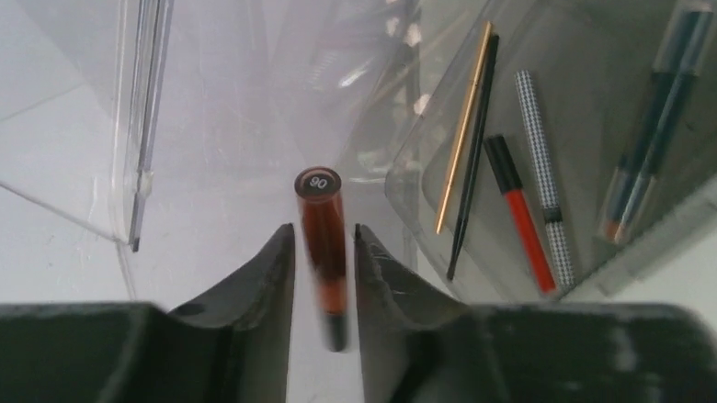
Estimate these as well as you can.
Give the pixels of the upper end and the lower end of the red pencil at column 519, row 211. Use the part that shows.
column 492, row 136 and column 549, row 292
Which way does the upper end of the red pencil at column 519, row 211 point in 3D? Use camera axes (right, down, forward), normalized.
(-0.26, -0.95, 0.16)
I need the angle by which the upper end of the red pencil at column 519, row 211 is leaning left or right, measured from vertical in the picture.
Left by 20°
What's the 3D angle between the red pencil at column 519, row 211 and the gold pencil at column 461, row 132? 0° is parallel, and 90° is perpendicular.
38°
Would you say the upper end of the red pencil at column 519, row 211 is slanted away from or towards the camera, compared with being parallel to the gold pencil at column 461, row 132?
Away
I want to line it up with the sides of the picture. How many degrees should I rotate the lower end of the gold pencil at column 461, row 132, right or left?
Turn it right by 14°
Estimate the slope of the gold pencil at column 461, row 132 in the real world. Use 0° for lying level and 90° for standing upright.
1°
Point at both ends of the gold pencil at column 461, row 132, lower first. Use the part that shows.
column 435, row 233 and column 489, row 21
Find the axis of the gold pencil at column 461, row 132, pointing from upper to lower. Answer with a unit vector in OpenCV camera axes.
(-0.18, 0.93, 0.32)
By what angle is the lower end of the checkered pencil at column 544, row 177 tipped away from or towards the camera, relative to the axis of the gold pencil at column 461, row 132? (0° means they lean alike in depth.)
Towards by 14°
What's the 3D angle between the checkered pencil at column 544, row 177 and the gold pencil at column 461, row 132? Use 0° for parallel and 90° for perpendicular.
30°
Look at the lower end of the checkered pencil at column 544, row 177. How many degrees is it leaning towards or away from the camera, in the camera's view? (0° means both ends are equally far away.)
Towards by 4°
